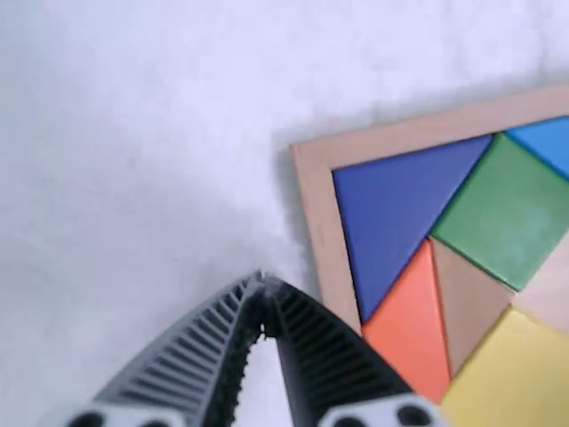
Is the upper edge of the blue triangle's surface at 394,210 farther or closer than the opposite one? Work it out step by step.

Normal (right, down, forward): [0.04, 0.20, -0.98]
Result: closer

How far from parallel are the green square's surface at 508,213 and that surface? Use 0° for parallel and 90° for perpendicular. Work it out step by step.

Normal (right, down, forward): [0.08, 0.26, -0.96]
Other normal: [0.04, 0.20, -0.98]
Result: 4°

